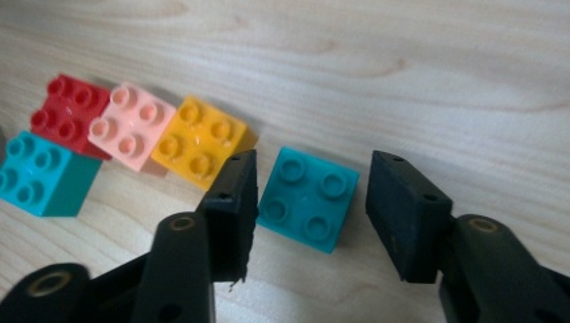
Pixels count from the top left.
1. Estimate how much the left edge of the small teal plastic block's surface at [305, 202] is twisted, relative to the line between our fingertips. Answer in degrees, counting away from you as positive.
6
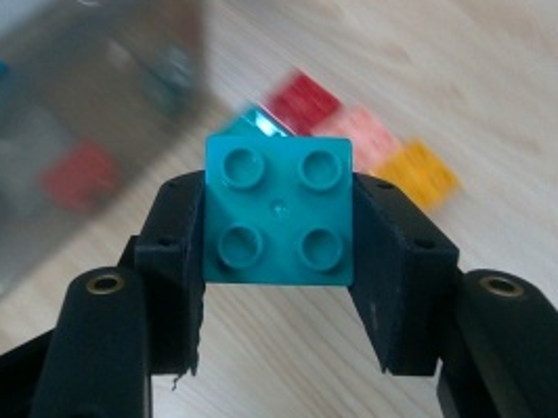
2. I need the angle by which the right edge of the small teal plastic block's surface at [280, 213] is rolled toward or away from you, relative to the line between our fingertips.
1 degree toward me
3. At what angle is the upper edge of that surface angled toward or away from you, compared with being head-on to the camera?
1 degree away from me
